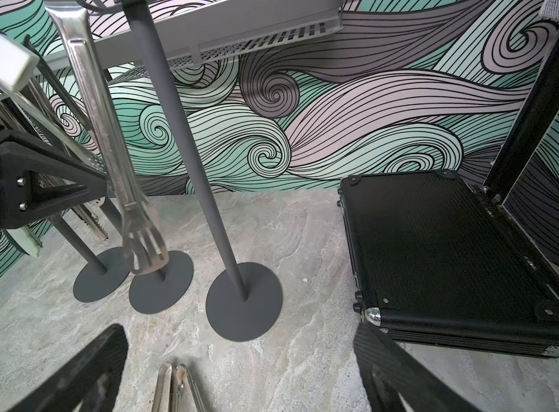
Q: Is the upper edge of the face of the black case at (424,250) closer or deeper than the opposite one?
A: deeper
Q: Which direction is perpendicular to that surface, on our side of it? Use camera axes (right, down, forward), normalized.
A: (-0.09, -0.75, -0.65)
